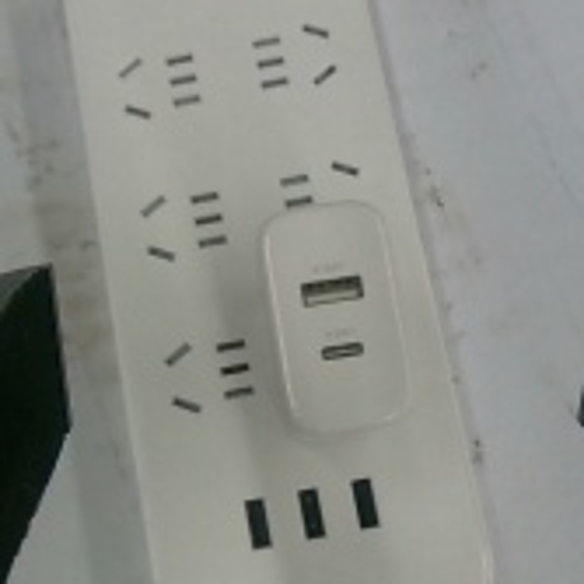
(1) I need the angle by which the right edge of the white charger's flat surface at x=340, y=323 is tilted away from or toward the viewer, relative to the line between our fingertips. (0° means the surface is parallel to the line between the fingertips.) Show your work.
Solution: Normal (right, down, forward): (-0.02, -0.22, -0.97)
Line between the fingertips: (1.00, 0.01, 0.04)
Result: Toward the viewer by 4 degrees.
